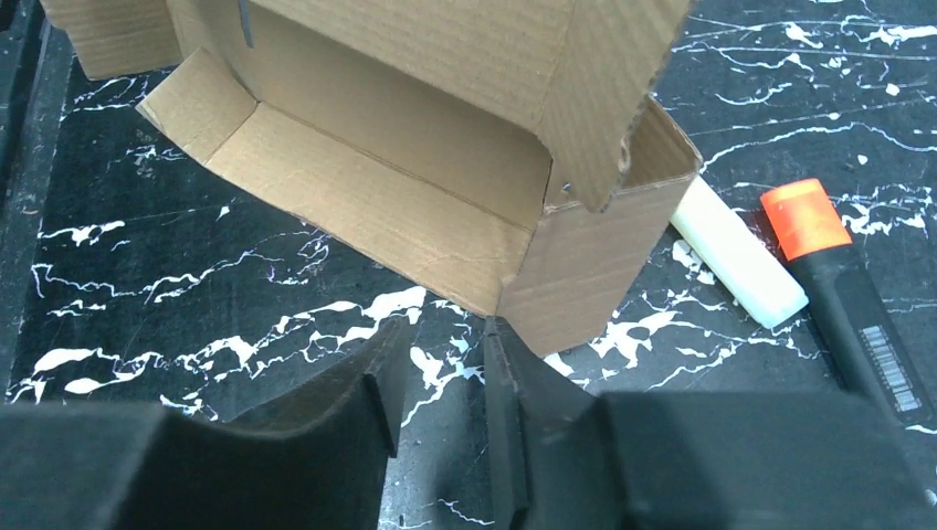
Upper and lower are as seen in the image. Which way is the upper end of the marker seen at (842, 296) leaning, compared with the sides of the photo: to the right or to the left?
Left
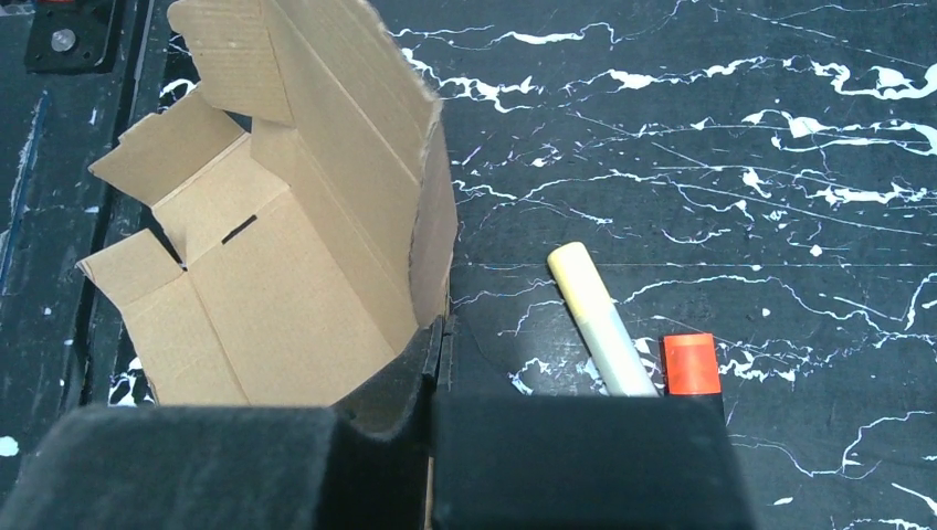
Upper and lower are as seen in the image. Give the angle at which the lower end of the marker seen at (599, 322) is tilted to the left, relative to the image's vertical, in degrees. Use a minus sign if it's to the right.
-25
